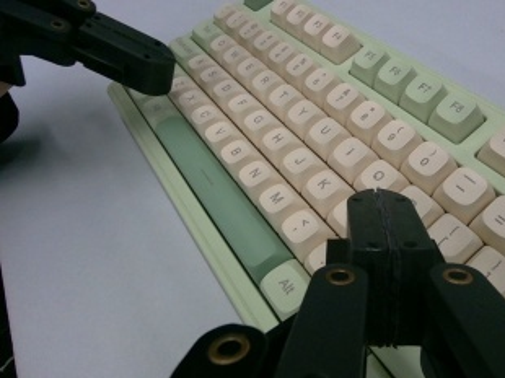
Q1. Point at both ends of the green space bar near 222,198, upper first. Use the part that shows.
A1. 167,118 and 272,271

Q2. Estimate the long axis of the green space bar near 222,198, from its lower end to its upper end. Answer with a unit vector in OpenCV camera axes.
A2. [-0.45, -0.60, 0.66]

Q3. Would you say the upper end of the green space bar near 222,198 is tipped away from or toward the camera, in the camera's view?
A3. away

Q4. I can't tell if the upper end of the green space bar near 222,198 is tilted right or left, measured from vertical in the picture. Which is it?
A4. left

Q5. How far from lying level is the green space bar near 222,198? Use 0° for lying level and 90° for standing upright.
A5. 1 degree

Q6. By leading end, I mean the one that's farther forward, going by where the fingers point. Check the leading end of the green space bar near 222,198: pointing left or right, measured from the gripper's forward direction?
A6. left

